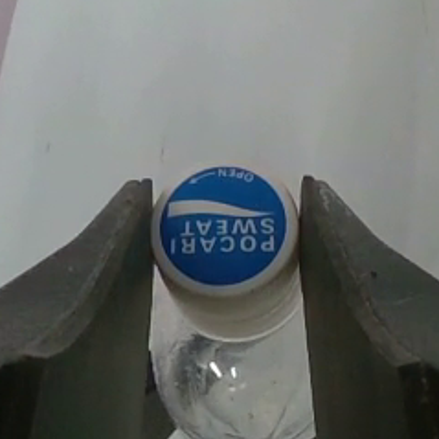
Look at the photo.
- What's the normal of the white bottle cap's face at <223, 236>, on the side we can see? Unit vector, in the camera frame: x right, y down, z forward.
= x=-0.11, y=-0.27, z=-0.96
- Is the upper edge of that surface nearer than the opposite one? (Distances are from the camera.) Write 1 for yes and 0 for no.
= 0
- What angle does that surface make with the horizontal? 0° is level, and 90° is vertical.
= 34°.
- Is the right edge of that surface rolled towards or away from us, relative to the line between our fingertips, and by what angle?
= Towards us by 4°.
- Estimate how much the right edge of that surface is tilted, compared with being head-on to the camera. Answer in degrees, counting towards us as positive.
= 6
